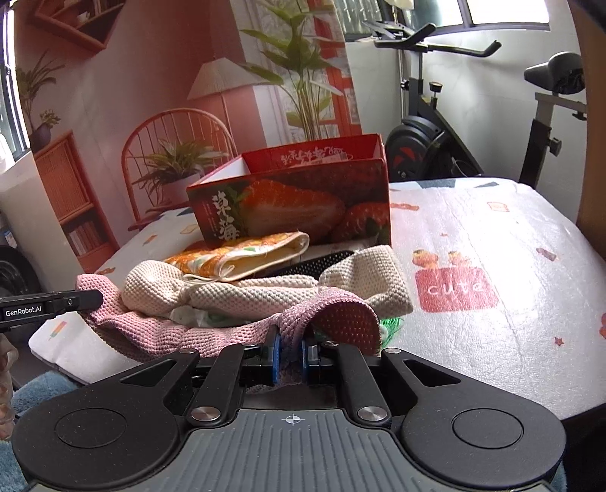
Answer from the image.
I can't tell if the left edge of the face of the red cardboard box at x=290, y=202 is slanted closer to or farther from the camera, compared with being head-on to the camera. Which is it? farther
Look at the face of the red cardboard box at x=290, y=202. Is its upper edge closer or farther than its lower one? closer
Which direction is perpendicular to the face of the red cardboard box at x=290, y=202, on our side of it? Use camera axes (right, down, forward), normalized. (-0.24, 0.51, -0.82)
